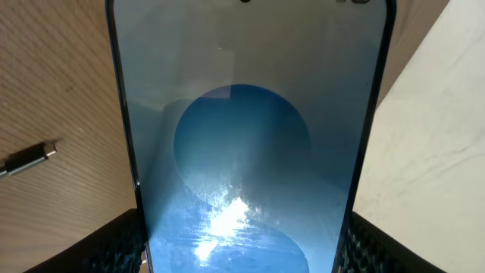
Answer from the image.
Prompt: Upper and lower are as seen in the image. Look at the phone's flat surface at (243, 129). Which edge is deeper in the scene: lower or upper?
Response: lower

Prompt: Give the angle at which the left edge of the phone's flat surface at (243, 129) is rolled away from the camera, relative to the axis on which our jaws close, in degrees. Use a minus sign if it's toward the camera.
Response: 1

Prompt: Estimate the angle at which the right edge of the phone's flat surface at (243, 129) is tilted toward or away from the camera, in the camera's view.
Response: toward by 1 deg

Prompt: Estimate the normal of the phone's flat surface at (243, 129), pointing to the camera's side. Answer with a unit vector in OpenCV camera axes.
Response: [-0.02, 0.38, -0.93]

